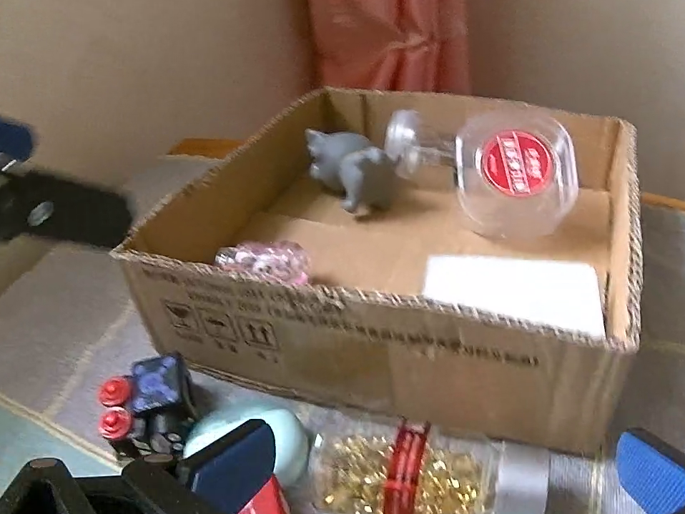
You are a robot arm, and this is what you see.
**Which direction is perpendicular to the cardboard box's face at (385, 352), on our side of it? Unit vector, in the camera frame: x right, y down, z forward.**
(-0.39, 0.56, -0.73)

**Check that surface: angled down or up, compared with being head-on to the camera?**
Down

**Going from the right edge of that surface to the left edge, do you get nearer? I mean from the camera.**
No

